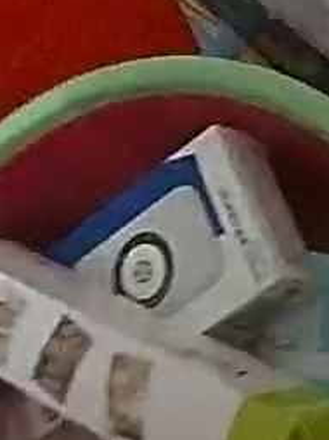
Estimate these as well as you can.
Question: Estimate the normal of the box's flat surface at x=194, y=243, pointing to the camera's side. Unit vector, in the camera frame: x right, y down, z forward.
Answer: (-0.63, -0.18, -0.75)

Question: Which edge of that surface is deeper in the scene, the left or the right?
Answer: left

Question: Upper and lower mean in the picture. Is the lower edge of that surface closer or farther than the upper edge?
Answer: closer

